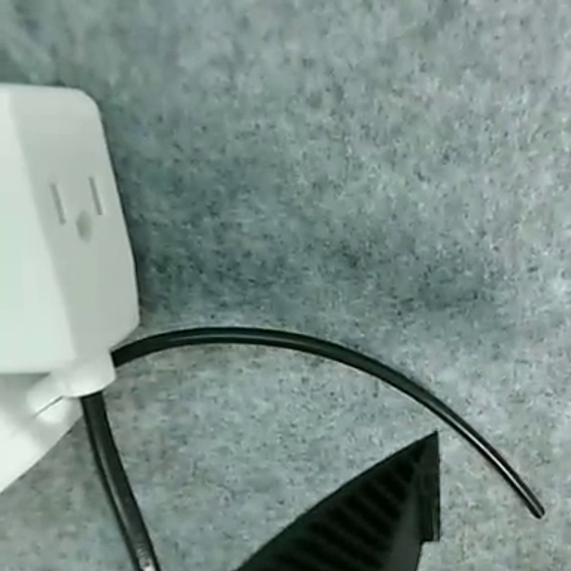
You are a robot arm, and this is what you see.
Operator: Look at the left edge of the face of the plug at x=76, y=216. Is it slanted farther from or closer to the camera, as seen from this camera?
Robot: closer to the camera
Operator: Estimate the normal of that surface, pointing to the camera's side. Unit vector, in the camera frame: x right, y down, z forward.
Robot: (0.95, -0.04, -0.32)
